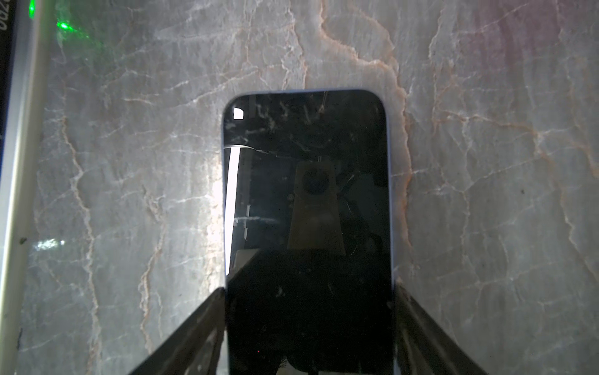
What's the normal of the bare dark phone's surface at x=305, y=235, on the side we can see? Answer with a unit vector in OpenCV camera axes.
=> [-0.04, 0.02, -1.00]
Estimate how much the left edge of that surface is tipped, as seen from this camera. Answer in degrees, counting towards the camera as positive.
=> -1
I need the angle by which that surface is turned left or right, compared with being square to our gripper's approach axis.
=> 1 degree left
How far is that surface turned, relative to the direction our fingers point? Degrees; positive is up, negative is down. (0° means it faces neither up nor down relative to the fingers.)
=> 28
